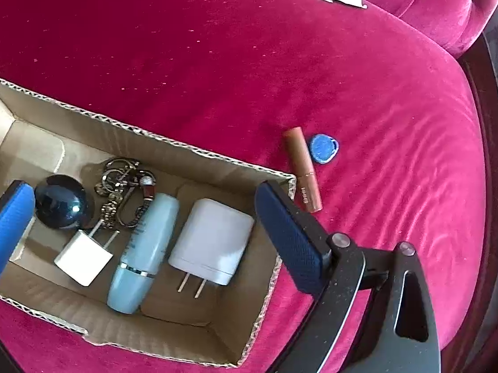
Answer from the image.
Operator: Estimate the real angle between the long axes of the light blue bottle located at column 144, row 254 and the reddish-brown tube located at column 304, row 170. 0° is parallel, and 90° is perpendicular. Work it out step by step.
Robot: Ends: lower column 118, row 311; upper column 168, row 195
Axis, upper to lower (right, down, forward): x=-0.23, y=0.93, z=-0.29
Other ends: upper column 290, row 129; lower column 315, row 212
Other axis, lower to upper: x=-0.28, y=-0.96, z=0.01
Result: 34°
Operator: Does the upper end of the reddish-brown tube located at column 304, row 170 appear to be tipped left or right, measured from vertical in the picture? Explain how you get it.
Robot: Ends: upper column 290, row 129; lower column 315, row 212
Result: left
